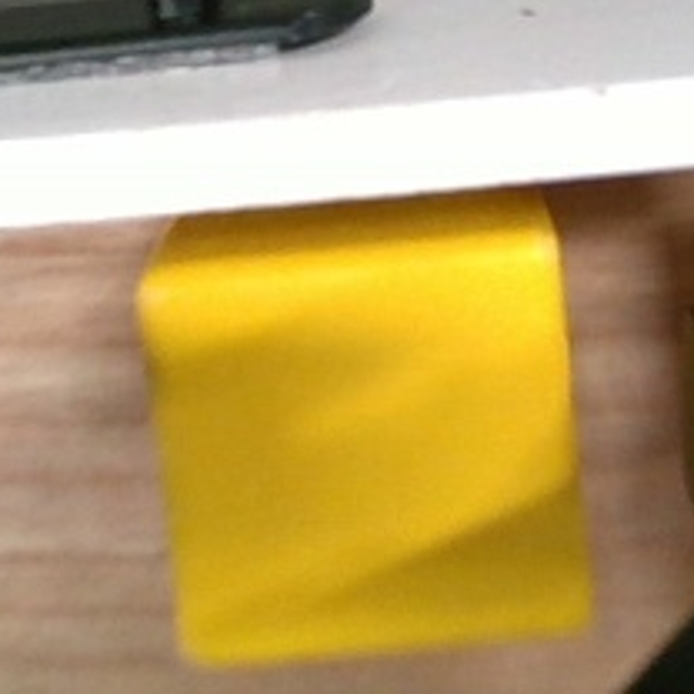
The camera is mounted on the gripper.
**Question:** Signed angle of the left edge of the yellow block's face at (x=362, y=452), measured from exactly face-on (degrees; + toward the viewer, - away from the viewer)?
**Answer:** -3

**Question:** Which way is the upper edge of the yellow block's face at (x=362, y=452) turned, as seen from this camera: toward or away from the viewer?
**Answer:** Toward the viewer.

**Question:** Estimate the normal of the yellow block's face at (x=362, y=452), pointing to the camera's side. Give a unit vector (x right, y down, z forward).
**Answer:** [-0.06, 0.43, -0.90]

